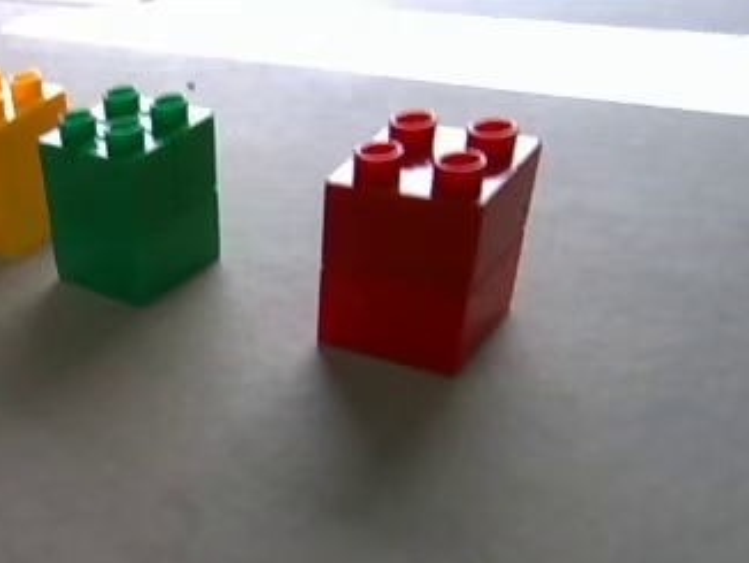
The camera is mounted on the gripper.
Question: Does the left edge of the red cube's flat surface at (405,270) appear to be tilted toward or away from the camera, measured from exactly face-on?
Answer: away

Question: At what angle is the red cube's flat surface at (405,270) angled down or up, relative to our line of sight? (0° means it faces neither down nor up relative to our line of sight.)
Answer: down by 24 degrees

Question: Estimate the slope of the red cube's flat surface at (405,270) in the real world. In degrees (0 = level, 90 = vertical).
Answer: 86 degrees

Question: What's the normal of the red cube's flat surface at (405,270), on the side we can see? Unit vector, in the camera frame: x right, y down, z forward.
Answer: [-0.36, 0.39, -0.85]

